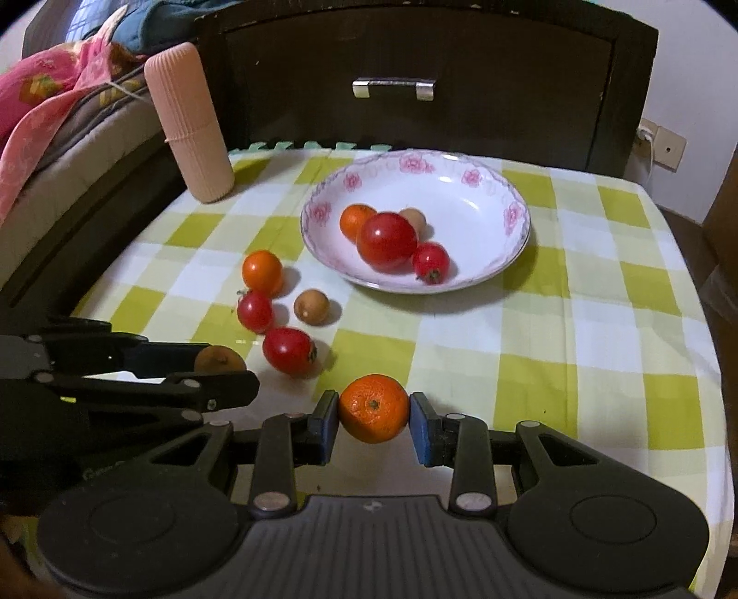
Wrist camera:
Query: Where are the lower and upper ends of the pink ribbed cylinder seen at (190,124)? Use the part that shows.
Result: (217,199) and (169,48)
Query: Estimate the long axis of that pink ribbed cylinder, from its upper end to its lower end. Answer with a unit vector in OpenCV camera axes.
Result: [0.04, 0.62, 0.78]
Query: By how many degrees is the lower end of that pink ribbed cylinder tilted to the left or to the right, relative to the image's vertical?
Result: 18° to the right.
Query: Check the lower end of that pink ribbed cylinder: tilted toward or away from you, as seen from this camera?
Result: Away from me.
